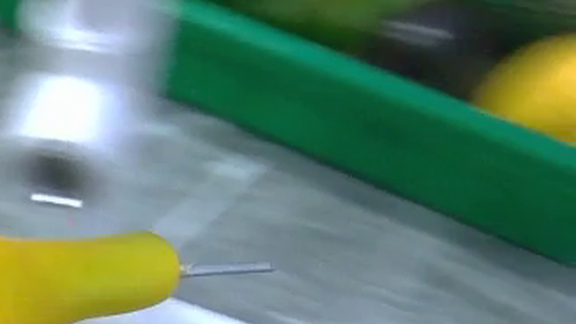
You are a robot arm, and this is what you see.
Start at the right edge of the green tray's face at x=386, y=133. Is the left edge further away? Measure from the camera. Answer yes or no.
yes
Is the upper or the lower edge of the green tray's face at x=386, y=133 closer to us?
the upper edge
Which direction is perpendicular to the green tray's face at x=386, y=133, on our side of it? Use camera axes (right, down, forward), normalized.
(-0.46, 0.72, -0.52)
